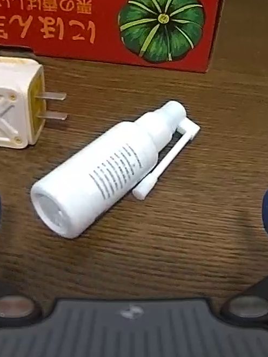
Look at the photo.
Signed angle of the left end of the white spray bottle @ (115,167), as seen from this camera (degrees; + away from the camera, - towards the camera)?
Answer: -42
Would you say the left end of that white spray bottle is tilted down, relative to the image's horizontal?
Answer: Yes.
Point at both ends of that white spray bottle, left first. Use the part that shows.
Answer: (40,218) and (189,114)
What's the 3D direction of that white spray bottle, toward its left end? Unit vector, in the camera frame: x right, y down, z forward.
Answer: (-0.60, 0.47, -0.65)
